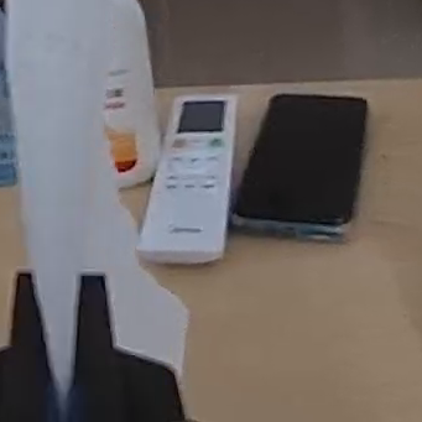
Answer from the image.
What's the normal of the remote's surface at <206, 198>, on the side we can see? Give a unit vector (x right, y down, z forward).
(-0.06, -0.81, -0.59)
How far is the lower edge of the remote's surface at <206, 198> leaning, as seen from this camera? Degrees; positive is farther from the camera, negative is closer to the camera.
-55
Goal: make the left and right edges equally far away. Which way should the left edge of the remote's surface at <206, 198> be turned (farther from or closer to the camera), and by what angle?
Turn it 7 degrees closer to the camera
